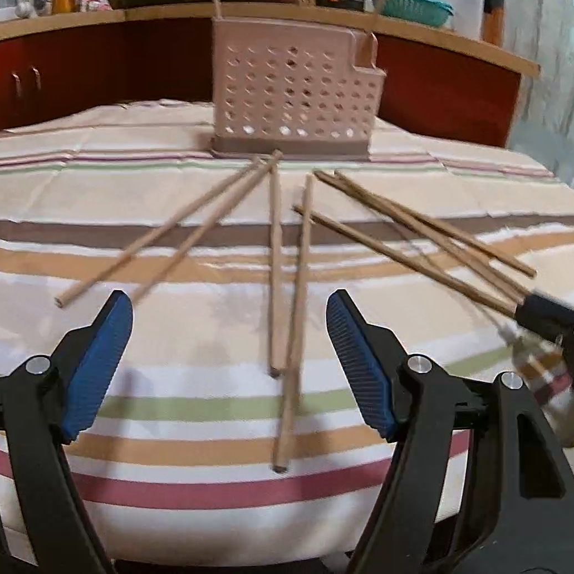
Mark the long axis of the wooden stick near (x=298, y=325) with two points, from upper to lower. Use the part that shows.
(x=308, y=174) and (x=278, y=472)

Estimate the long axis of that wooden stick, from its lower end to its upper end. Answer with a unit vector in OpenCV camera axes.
(0.08, -0.70, 0.71)

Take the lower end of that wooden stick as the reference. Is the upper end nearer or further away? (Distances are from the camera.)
Further away.

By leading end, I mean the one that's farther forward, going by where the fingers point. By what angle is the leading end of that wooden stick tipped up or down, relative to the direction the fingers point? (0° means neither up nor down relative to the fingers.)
17 degrees up.

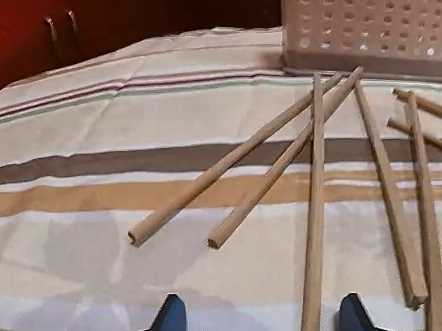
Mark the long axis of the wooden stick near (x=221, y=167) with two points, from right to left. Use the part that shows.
(x=314, y=95) and (x=132, y=243)

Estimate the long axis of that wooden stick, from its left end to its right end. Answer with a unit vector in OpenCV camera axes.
(0.61, -0.49, 0.62)

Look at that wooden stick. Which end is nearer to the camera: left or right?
Left.

